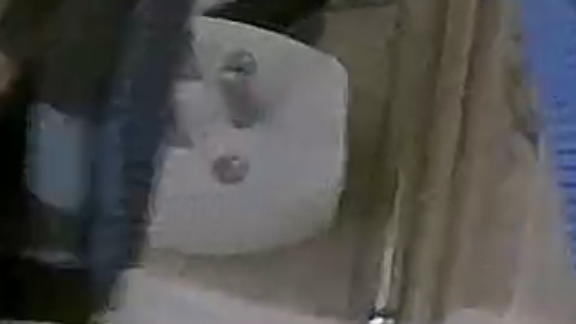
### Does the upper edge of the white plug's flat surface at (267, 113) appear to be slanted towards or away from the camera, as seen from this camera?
away from the camera

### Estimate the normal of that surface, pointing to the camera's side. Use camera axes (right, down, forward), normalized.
[0.00, -0.28, -0.96]

